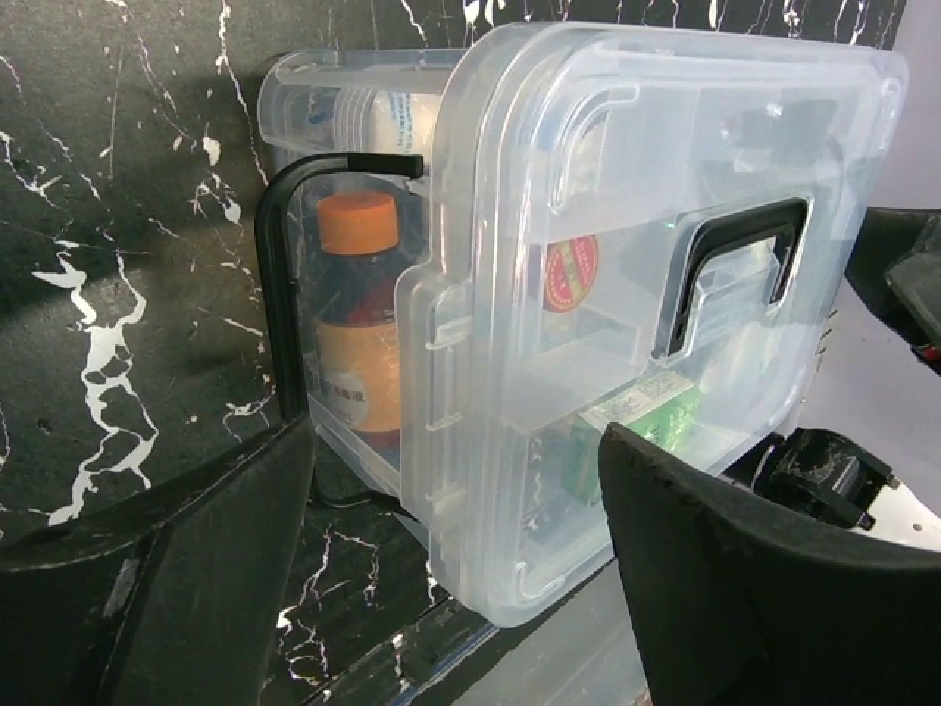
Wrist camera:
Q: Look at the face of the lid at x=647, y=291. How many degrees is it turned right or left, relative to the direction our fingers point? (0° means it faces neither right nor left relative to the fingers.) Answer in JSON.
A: {"direction": "right", "degrees": 42}
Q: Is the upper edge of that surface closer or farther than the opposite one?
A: Closer.
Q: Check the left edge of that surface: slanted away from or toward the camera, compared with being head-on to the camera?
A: Toward.
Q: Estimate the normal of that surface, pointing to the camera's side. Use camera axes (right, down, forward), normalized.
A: [0.65, 0.38, -0.66]
